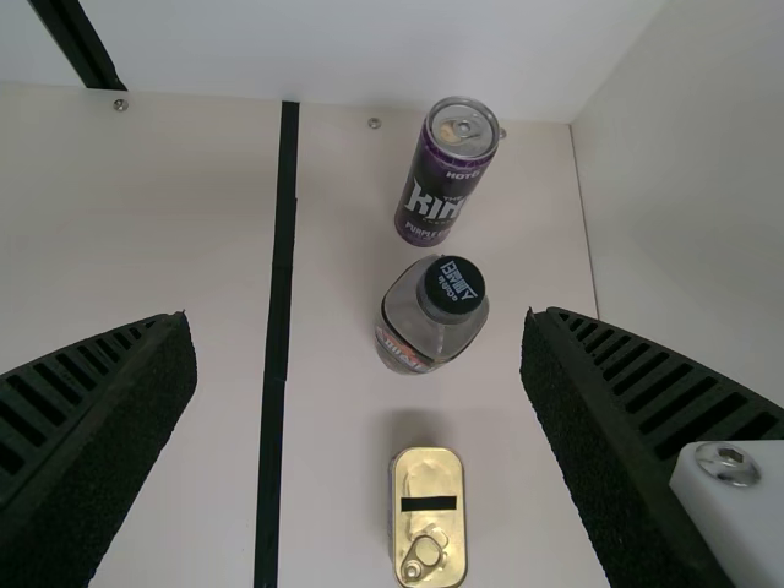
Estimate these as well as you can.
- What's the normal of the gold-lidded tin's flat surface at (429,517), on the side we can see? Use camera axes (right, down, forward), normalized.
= (0.10, -0.29, -0.95)
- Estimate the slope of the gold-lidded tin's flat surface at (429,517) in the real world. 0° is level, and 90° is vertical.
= 2°
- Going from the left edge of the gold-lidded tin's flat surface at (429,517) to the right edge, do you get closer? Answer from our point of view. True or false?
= false
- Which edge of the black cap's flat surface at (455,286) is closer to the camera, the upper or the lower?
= lower
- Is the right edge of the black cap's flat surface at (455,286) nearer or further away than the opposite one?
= further away
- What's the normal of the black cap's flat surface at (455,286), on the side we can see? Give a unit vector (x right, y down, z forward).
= (0.10, -0.30, -0.95)
